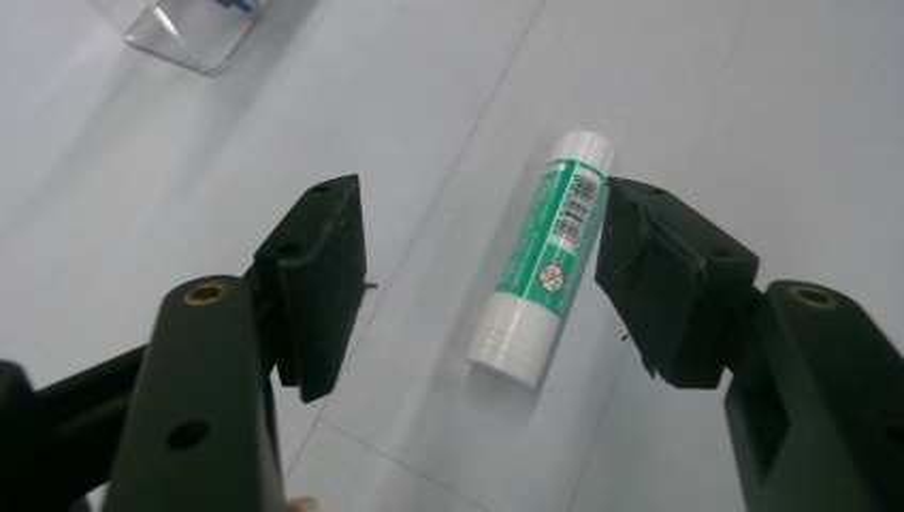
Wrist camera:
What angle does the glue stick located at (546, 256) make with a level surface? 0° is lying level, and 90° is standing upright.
0°.
